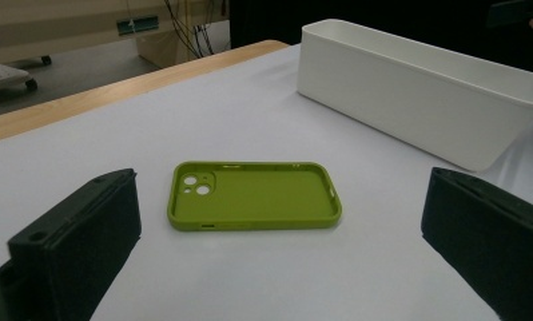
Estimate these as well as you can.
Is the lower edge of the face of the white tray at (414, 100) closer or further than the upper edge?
Further

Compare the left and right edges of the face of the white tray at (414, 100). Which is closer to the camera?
Right

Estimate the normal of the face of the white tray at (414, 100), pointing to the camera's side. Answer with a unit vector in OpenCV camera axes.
[-0.64, 0.48, -0.60]

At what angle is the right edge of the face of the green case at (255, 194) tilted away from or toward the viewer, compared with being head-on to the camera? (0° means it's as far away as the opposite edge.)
Away by 6°

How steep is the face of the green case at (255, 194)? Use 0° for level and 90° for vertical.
0°

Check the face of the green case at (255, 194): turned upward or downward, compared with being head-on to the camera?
Up

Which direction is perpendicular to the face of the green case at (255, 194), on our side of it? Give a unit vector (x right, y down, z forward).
[0.10, -0.76, -0.64]

